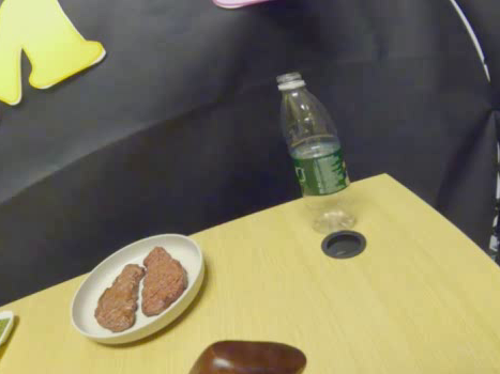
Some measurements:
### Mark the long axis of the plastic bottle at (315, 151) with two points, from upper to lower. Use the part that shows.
(290, 73) and (333, 232)

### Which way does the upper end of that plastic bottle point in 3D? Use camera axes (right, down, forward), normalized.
x=-0.24, y=-0.95, z=-0.20

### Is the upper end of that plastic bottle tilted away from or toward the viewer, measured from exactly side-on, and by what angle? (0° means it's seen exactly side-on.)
8° toward

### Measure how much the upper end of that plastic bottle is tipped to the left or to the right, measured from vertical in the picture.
15° left

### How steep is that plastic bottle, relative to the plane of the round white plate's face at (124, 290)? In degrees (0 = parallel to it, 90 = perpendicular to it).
73°

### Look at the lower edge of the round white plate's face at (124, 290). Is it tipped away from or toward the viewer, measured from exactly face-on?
toward

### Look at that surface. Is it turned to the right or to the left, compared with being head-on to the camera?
left

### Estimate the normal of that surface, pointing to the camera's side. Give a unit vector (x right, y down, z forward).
x=-0.34, y=-0.82, z=-0.45

